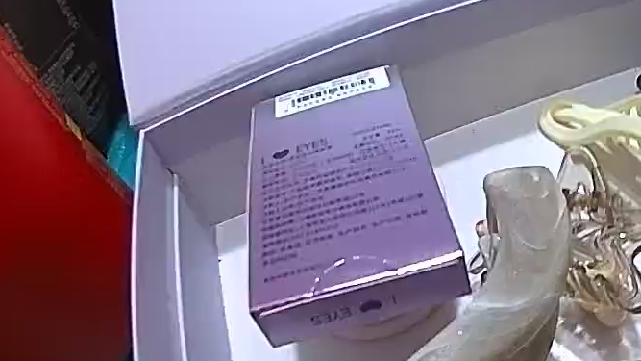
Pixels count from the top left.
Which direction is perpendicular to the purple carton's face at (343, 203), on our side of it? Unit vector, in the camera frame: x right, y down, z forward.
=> (-0.25, -0.74, -0.62)
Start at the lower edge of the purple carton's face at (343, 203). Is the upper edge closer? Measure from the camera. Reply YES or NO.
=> NO
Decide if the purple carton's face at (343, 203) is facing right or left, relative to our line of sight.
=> Left.
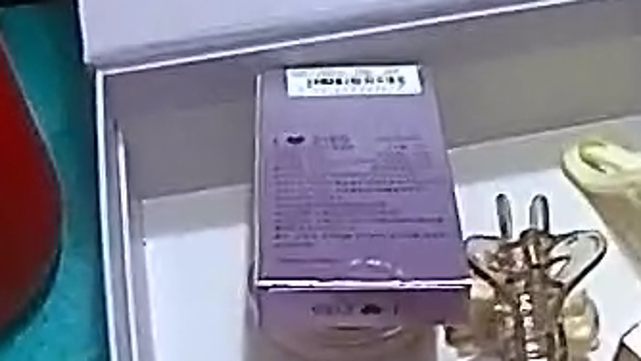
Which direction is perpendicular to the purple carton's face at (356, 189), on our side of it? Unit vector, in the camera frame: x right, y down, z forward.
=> (0.03, -0.76, -0.65)
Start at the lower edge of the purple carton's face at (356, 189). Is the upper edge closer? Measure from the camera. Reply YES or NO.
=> NO
